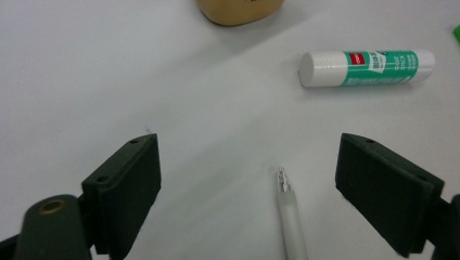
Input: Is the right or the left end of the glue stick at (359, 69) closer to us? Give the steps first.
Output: Ends: right (433, 67); left (299, 70)
Axis, left to right (right, down, forward): (0.99, -0.05, 0.10)
Result: left
